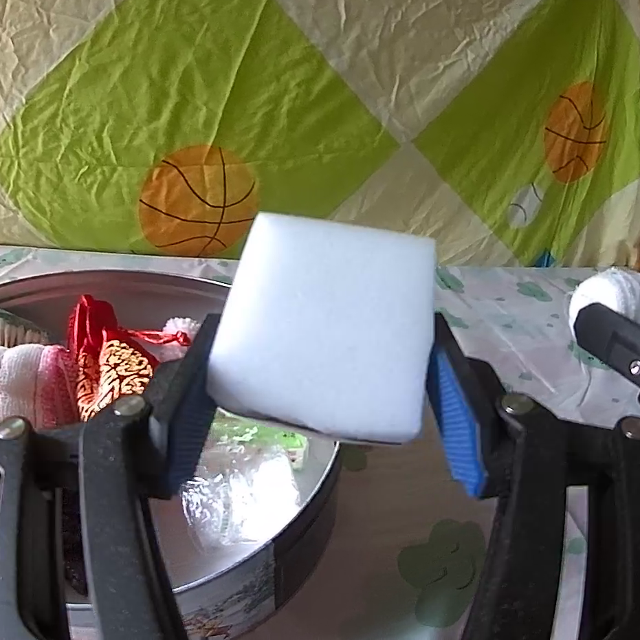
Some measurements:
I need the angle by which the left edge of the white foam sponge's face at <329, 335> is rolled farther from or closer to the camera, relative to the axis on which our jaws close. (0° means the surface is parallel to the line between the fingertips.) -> 2 degrees closer to the camera
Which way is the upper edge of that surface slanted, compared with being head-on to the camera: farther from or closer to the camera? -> farther from the camera
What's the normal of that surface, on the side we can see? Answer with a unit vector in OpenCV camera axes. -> [0.04, -0.37, -0.93]
